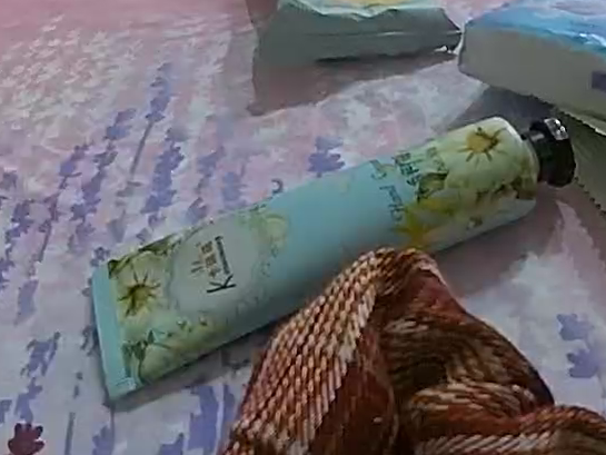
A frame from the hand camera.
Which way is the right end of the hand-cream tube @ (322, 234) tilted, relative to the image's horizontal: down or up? up
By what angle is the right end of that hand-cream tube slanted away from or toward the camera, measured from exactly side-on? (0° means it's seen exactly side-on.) toward the camera by 1°
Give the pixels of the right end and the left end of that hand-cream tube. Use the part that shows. (568, 136) and (82, 343)
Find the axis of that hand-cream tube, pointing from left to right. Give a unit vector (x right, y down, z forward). x=0.92, y=-0.39, z=-0.04
